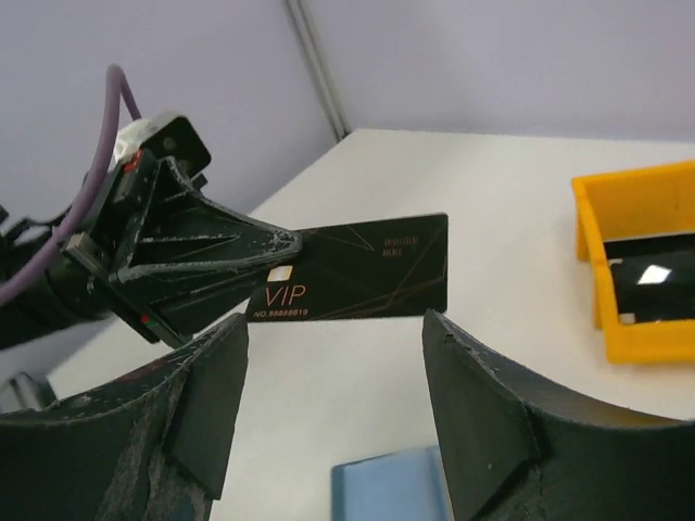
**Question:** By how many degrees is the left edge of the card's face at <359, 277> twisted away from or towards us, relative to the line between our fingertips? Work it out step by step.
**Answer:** Normal (right, down, forward): (-0.32, -0.60, -0.74)
Line between the fingertips: (1.00, 0.01, 0.01)
Result: 19 degrees away

